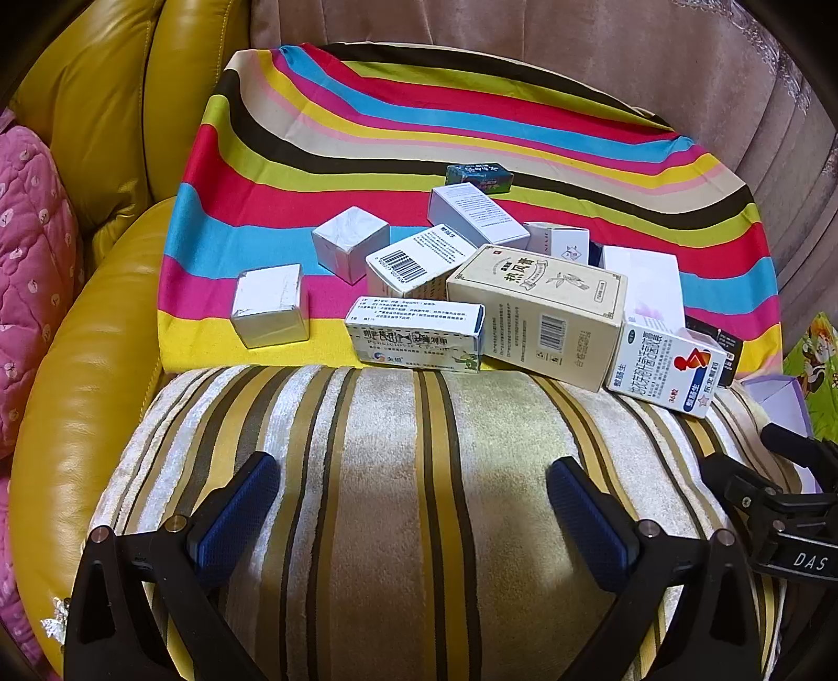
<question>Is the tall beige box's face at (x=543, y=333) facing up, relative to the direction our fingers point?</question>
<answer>Nope</answer>
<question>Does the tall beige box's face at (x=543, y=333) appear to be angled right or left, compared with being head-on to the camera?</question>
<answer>Left</answer>
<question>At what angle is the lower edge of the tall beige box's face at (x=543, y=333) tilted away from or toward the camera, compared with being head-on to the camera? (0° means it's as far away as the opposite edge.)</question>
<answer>33 degrees away</answer>
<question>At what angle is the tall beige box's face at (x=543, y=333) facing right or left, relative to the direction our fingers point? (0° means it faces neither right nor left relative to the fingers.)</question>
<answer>34 degrees left</answer>
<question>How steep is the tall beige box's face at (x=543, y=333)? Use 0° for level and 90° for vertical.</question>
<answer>78 degrees</answer>
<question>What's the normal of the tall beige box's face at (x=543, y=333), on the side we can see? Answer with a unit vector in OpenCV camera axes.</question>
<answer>x=-0.49, y=0.55, z=-0.68</answer>
